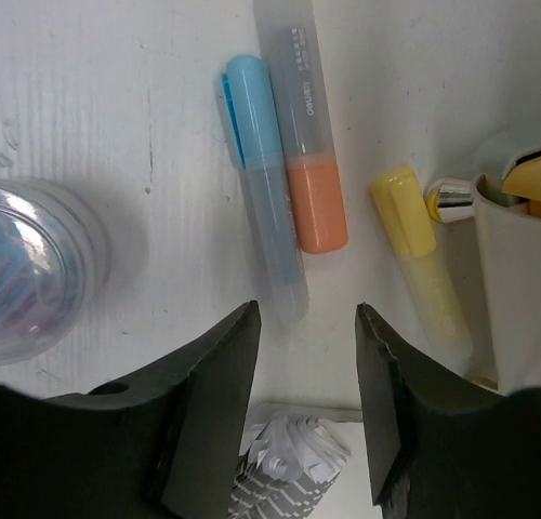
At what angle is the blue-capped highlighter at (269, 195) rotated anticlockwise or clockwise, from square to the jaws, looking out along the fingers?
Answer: Anticlockwise by 12°.
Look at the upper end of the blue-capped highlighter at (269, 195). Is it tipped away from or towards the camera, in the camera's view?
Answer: Towards.
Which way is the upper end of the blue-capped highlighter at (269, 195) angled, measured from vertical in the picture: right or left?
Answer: Left.
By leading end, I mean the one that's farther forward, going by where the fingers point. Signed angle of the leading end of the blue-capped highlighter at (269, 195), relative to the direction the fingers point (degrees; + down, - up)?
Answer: -60
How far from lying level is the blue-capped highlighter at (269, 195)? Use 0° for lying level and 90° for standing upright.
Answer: 4°.
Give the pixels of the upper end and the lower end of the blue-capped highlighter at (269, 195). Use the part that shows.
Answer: (239, 56) and (296, 321)
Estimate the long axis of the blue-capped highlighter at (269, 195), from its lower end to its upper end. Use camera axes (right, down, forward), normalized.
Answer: (-0.21, -0.93, -0.31)
